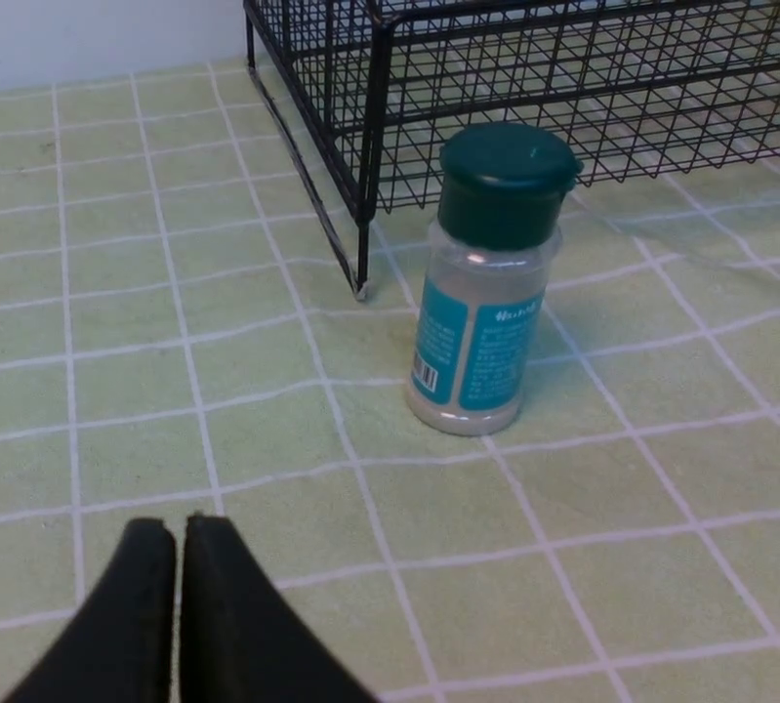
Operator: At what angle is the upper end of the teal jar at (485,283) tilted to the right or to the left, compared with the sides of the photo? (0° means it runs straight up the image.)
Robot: To the right by 13 degrees.
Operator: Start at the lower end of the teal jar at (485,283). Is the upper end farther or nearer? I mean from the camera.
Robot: Nearer.
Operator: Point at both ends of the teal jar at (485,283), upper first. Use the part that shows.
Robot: (521,124) and (451,433)
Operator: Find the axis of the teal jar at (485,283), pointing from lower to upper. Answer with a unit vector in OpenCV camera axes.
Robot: x=0.11, y=-0.76, z=-0.64
